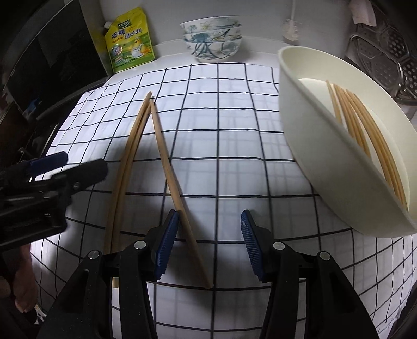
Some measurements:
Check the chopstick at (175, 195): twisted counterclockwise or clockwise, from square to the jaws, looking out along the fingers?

counterclockwise

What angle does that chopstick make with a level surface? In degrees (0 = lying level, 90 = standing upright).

0 degrees

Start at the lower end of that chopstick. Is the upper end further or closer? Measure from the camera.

further

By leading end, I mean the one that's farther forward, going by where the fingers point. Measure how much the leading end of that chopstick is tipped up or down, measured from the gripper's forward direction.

up by 46 degrees

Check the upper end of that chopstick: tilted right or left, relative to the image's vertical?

left

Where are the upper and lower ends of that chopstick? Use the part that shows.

(151, 99) and (209, 288)

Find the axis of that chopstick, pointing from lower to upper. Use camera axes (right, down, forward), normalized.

[-0.35, -0.79, 0.50]

